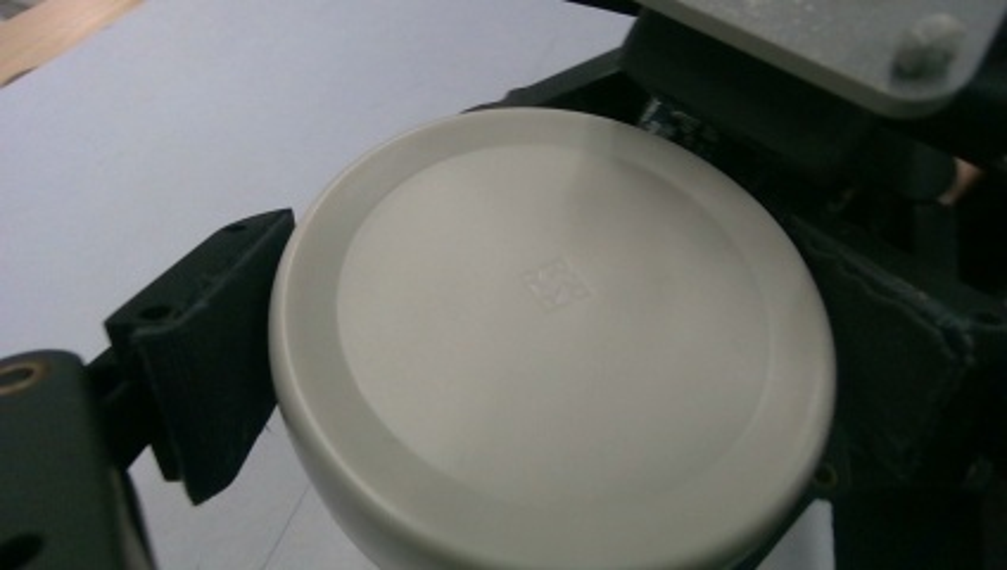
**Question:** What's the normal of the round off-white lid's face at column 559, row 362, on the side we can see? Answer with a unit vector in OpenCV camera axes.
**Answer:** (0.05, -0.54, -0.84)

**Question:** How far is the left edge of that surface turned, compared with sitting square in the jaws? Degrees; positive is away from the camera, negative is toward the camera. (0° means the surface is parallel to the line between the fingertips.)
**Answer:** -3

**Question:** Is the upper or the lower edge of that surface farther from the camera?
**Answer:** Upper.

